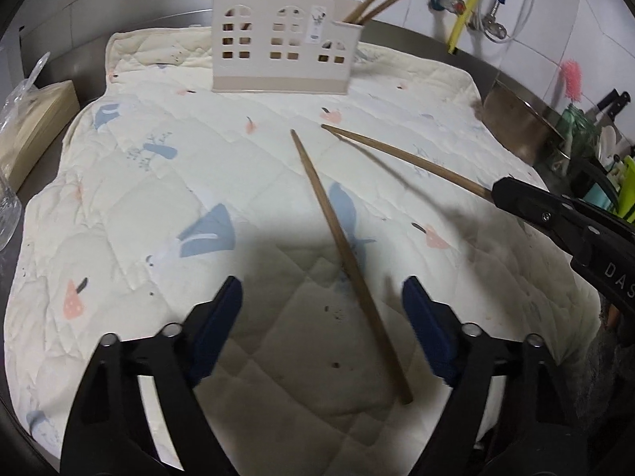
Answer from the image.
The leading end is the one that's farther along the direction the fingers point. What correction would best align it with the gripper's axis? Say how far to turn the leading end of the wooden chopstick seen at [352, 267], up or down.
turn it down by 37°
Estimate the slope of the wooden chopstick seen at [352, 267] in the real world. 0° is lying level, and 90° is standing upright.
0°
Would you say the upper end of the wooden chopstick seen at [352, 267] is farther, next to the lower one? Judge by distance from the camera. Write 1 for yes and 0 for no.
1
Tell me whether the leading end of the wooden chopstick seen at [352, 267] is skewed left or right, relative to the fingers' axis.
left
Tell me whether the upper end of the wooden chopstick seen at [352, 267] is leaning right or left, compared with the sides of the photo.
left
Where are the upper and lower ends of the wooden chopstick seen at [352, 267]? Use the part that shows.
[292, 129] and [408, 403]
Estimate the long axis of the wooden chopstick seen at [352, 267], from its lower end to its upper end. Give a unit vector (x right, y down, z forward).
x=-0.30, y=-0.81, z=0.51
